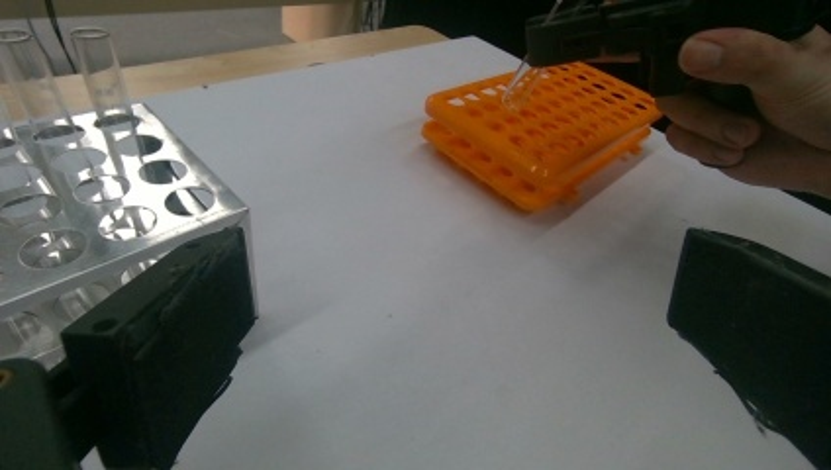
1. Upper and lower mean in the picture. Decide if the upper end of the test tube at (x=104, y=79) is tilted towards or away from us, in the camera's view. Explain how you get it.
Ends: upper (x=88, y=28); lower (x=118, y=126)
Axis, lower to upper (right, down, forward): [0.19, -0.73, -0.66]
Result: towards
